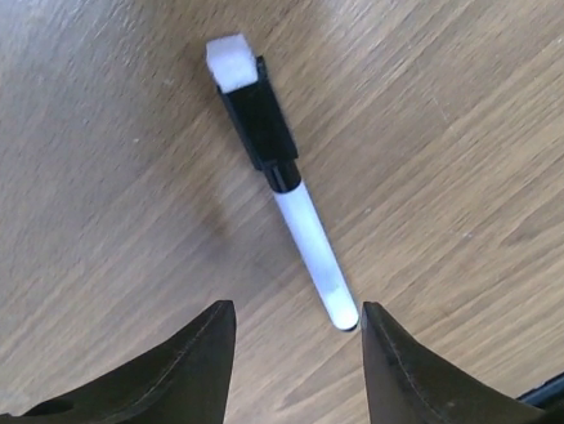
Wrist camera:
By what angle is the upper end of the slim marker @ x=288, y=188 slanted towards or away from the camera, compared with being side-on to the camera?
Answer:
45 deg towards
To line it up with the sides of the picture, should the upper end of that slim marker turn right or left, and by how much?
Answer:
turn it 22 deg right
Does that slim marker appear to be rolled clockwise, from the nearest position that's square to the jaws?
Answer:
no
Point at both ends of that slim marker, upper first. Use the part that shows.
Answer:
x=226, y=34 and x=346, y=331
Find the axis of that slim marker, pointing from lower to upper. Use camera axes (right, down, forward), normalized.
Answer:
[-0.30, -0.68, -0.67]
